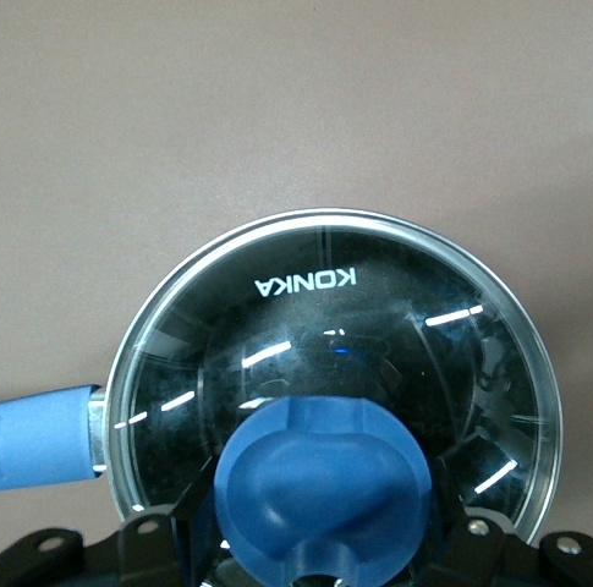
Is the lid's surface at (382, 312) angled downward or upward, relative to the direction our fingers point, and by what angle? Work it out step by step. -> Normal (right, down, forward): (-0.09, 0.11, -0.99)
Fingers: (0.13, -0.08, 0.99)
Result: 2 degrees down
